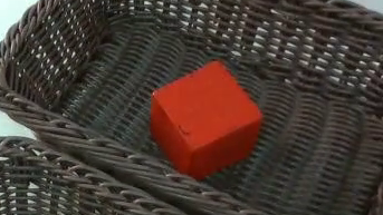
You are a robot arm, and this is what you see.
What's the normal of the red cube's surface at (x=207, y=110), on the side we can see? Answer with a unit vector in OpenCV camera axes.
[0.08, -0.55, -0.83]
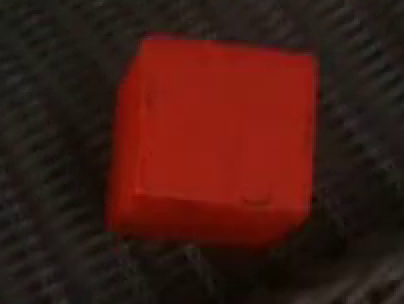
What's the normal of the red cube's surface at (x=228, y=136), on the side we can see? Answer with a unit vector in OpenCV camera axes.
[0.21, -0.30, -0.93]
